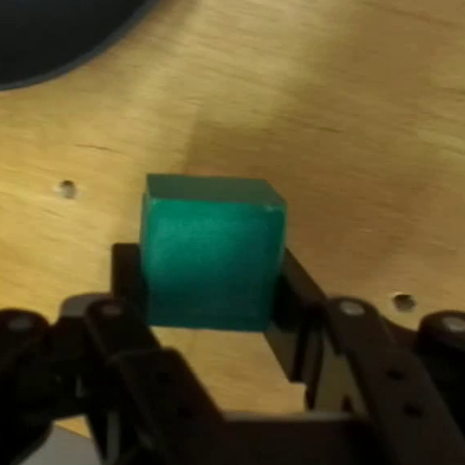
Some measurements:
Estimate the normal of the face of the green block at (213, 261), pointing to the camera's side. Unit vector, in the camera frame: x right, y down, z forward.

[0.17, 0.24, -0.95]

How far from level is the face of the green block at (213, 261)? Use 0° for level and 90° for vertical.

19°

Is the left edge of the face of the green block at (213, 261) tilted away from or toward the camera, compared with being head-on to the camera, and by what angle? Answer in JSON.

{"direction": "toward", "degrees": 9}

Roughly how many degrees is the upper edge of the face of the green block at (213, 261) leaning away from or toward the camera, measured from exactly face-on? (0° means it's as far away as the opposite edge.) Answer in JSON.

{"direction": "toward", "degrees": 17}

